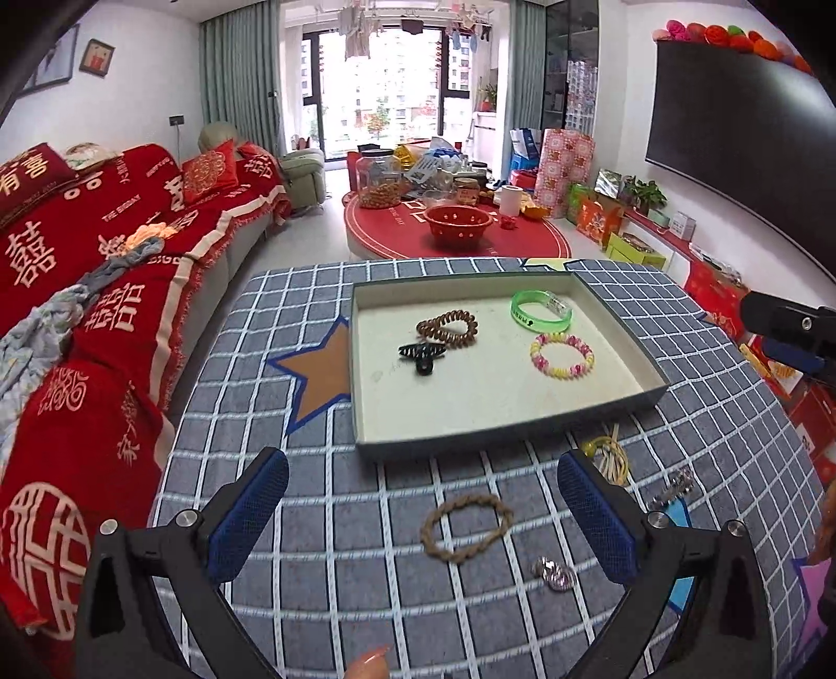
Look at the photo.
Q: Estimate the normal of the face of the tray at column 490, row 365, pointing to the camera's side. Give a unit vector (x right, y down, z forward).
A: (0.00, -0.76, -0.65)
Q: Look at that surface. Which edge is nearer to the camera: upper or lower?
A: Lower.
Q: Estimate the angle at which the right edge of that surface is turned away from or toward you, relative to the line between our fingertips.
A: 0°.
